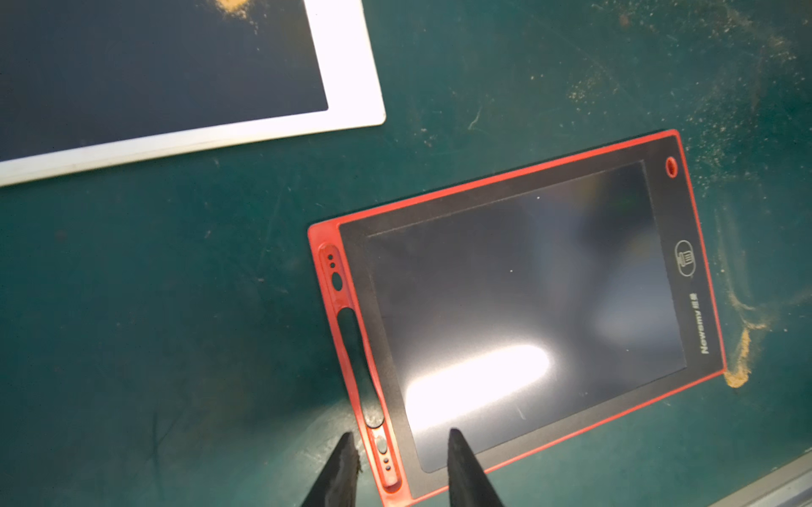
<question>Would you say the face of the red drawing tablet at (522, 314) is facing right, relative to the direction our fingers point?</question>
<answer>Yes.</answer>
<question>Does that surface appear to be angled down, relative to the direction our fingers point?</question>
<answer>No.</answer>
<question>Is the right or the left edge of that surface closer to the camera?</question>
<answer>Left.</answer>
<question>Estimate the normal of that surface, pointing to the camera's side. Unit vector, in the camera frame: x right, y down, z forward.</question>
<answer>x=0.16, y=-0.05, z=-0.99</answer>
